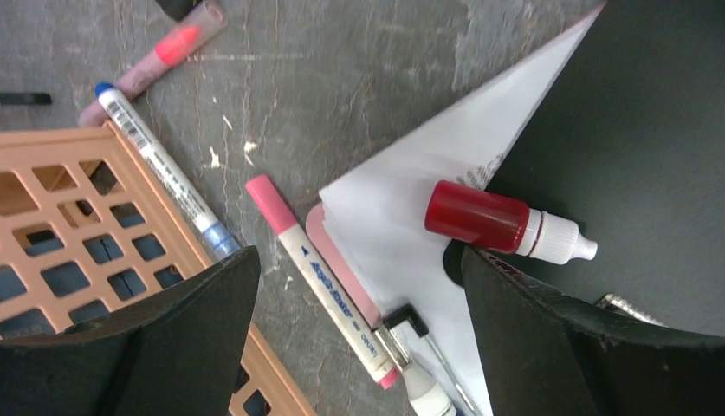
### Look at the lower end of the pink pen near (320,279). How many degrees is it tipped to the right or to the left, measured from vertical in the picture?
34 degrees right

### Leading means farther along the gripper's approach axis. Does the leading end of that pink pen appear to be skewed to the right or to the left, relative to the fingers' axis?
Left

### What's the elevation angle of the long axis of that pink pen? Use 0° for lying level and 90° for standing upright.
1 degree

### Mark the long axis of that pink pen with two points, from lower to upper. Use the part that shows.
(392,384) and (253,178)

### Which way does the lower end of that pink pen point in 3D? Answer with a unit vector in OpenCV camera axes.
[0.56, 0.83, -0.01]

